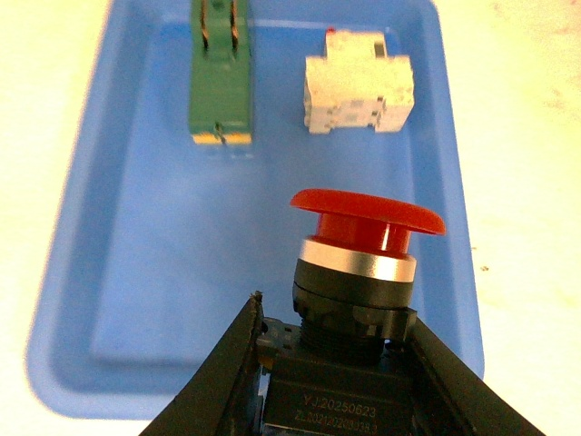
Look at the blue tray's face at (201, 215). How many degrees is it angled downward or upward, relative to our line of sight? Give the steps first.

Normal (right, down, forward): [0.06, -0.35, -0.94]
Result: upward by 21°

